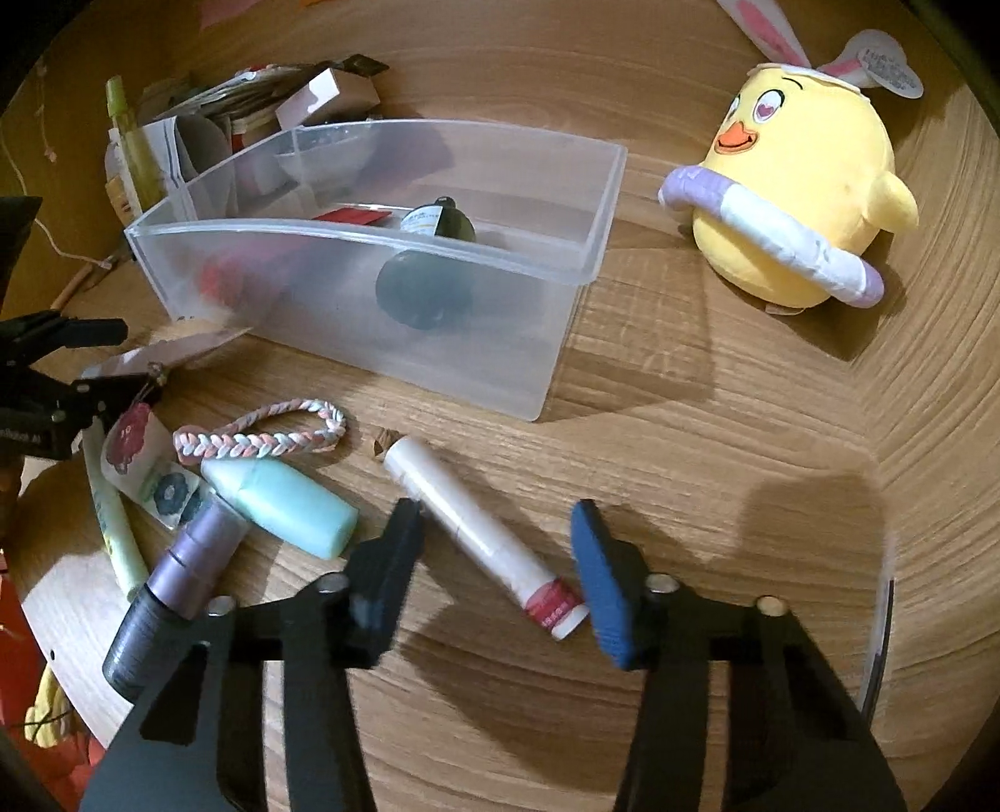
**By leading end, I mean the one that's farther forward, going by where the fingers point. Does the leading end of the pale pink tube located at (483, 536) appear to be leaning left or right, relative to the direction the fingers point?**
Left

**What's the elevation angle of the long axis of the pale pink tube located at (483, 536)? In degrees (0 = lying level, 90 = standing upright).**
2°

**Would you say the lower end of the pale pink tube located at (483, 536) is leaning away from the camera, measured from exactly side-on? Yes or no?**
No

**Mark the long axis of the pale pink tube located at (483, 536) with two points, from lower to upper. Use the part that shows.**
(577, 625) and (394, 441)

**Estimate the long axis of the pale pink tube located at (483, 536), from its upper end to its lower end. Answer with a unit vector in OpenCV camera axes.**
[0.69, 0.57, -0.44]

